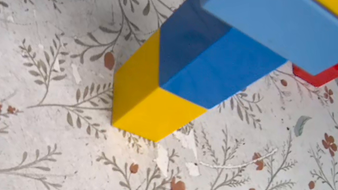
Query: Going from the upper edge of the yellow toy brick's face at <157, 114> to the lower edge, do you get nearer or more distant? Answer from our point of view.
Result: more distant
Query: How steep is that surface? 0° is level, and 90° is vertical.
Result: 86 degrees
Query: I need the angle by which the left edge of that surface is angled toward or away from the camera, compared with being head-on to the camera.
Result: 2 degrees toward
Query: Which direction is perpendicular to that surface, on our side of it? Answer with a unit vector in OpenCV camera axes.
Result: x=0.04, y=0.78, z=-0.62
